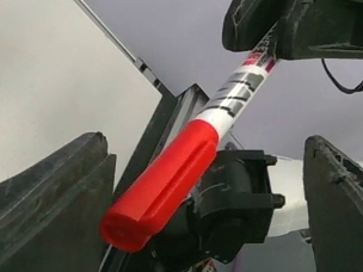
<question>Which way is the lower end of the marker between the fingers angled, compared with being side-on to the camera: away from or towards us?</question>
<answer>Towards.</answer>
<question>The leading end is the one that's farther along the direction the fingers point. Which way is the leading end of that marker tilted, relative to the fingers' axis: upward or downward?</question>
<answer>Down.</answer>
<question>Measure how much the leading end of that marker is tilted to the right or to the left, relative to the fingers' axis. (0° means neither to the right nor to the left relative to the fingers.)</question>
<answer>Right by 24 degrees.</answer>
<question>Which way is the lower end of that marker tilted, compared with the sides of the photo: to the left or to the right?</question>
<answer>Left.</answer>
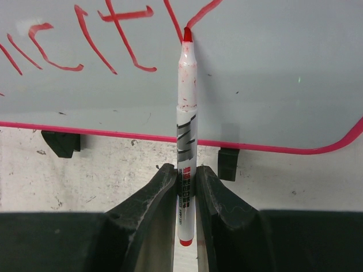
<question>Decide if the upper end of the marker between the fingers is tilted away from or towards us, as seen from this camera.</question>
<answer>Towards.</answer>
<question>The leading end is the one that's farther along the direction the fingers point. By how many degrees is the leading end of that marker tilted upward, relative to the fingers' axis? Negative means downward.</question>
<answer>63</answer>
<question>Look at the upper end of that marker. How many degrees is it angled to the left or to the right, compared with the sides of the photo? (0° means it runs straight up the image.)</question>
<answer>0 degrees.</answer>
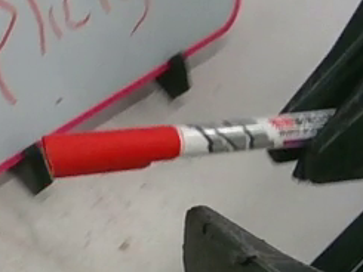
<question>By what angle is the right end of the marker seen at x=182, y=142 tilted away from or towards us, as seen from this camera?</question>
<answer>Away by 31 degrees.</answer>
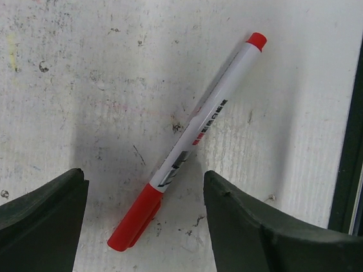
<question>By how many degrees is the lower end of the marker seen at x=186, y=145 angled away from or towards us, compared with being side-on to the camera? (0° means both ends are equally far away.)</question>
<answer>Away by 3 degrees.</answer>
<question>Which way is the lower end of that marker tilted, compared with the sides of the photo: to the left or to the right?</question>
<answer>Left.</answer>
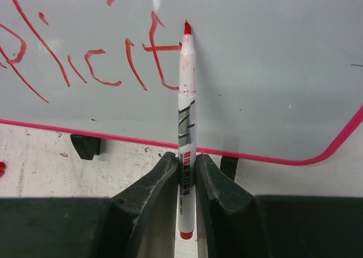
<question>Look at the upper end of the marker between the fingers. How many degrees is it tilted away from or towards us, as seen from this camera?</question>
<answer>Towards by 19 degrees.</answer>
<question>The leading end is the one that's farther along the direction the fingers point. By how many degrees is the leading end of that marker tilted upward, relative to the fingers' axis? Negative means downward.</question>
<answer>55</answer>
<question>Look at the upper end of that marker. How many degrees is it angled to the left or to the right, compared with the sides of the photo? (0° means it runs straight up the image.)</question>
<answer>0 degrees.</answer>
